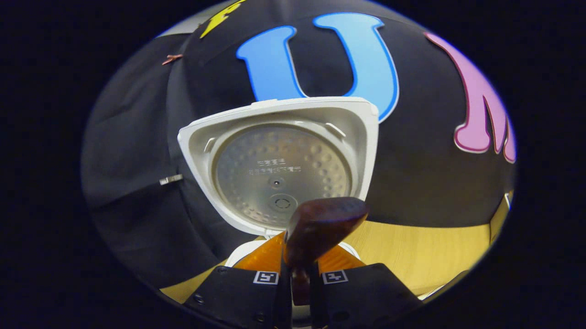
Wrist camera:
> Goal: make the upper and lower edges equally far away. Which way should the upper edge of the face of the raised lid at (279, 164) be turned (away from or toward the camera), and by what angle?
Turn it 30 degrees away from the camera.
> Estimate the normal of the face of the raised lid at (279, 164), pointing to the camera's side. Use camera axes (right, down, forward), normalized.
x=-0.07, y=0.49, z=-0.87
